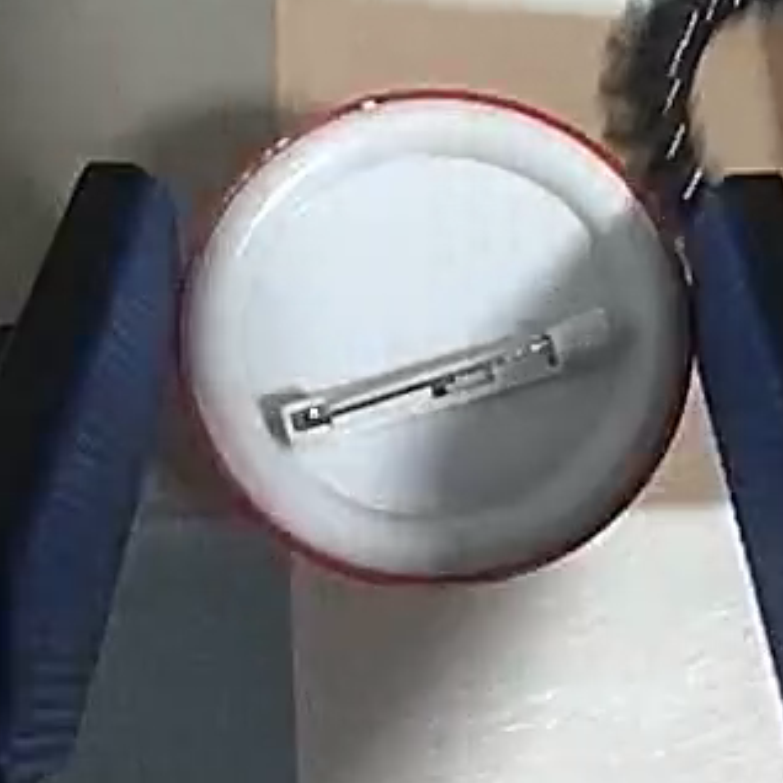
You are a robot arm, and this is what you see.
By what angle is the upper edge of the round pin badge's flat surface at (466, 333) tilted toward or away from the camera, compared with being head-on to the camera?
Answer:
away from the camera by 7 degrees
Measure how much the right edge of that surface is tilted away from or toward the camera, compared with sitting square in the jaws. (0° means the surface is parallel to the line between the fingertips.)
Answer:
toward the camera by 1 degree
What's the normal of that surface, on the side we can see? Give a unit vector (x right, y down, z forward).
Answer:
x=-0.02, y=-0.09, z=-1.00
